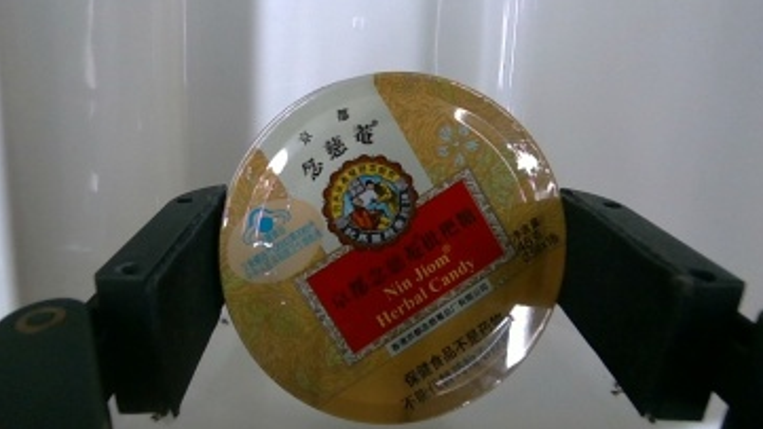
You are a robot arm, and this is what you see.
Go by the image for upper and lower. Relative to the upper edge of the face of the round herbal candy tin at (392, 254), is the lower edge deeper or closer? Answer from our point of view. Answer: deeper
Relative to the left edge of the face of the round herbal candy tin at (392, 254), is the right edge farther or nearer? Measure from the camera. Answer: farther
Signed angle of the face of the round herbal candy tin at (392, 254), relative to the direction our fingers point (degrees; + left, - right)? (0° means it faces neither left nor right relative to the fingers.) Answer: -3
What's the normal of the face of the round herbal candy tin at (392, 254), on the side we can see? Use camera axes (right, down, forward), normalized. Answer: (0.14, 0.13, -0.98)
